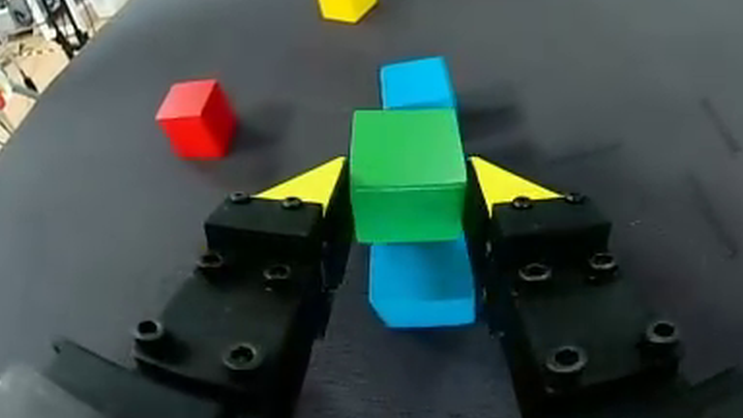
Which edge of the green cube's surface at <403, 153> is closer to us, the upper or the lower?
Lower
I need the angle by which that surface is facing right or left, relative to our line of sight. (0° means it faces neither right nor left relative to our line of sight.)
3 degrees left
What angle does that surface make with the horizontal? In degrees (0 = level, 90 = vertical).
8 degrees
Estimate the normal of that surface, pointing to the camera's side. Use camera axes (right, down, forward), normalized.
[-0.09, -0.59, -0.80]
